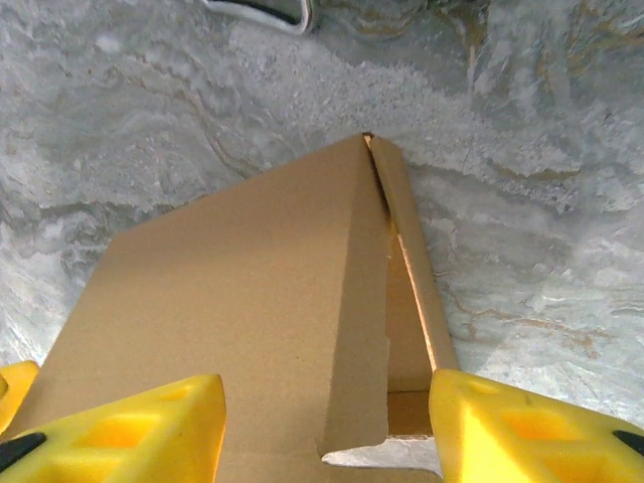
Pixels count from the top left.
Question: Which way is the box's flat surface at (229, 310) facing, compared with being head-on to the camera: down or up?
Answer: up

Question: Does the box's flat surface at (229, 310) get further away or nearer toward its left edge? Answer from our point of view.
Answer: further away

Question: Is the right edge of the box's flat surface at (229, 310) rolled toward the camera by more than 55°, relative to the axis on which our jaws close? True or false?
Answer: false

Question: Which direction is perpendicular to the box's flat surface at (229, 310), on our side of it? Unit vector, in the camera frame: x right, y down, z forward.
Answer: [-0.54, -0.55, -0.64]

